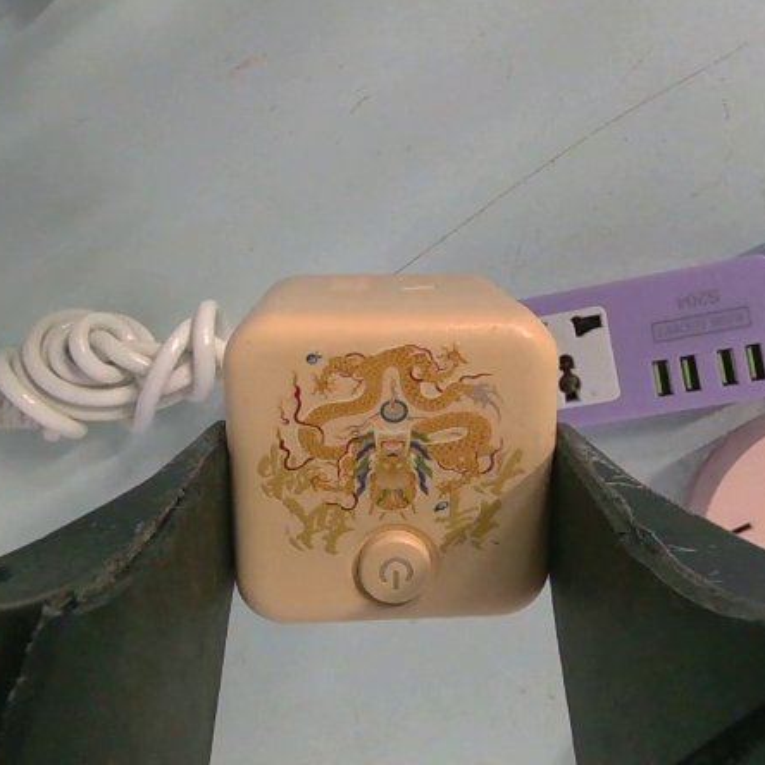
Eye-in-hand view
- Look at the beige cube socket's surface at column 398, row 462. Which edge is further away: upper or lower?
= The lower edge
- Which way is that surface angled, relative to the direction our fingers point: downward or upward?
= Upward
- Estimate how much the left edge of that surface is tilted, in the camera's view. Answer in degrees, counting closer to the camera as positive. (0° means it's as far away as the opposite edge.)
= 3
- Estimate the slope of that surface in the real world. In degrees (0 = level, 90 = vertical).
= 19 degrees
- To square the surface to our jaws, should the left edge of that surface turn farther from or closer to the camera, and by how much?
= Turn it farther from the camera by 4 degrees
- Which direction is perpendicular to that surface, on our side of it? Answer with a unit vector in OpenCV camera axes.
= x=0.03, y=0.24, z=-0.97
